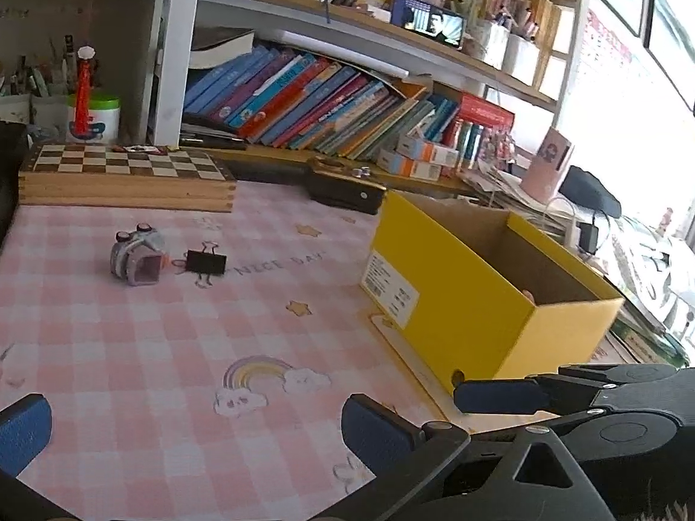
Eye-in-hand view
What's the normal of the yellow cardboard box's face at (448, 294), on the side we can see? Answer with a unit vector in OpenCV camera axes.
[-0.83, -0.03, -0.56]
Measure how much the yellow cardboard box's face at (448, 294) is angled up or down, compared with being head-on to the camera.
0 degrees
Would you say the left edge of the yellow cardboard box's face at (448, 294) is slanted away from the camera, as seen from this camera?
yep
